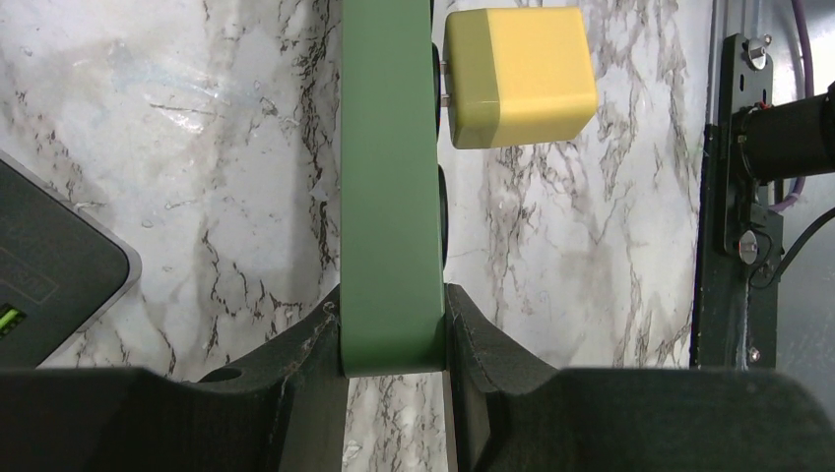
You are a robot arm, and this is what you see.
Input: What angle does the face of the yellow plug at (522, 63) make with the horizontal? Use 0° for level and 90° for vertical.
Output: 26°
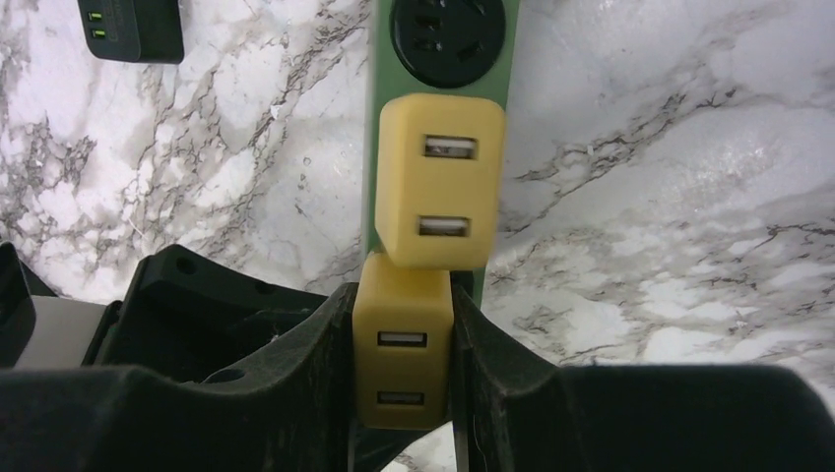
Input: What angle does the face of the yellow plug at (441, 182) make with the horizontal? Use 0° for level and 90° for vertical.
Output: 21°
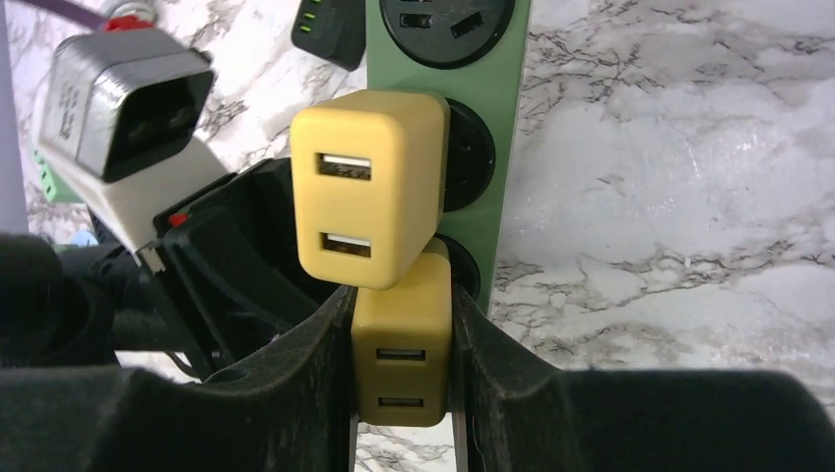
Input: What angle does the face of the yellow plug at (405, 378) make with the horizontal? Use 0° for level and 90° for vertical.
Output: 34°
